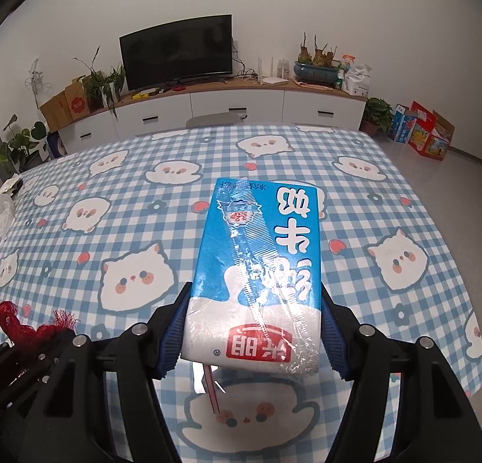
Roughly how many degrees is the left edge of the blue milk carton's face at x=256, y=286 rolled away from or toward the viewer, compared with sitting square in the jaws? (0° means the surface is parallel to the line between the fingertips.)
1° toward the viewer
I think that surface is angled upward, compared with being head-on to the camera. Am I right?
yep
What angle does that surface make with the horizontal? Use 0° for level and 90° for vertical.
9°
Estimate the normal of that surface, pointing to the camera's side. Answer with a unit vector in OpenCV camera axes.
[-0.04, -0.49, -0.87]
